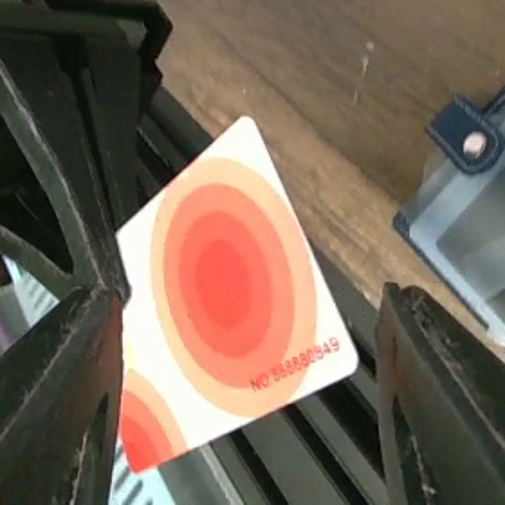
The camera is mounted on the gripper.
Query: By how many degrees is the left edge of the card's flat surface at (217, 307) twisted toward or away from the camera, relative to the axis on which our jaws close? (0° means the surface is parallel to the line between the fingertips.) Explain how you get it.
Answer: Normal (right, down, forward): (-0.70, 0.14, -0.70)
Line between the fingertips: (1.00, 0.00, 0.01)
Result: 45° away from the camera
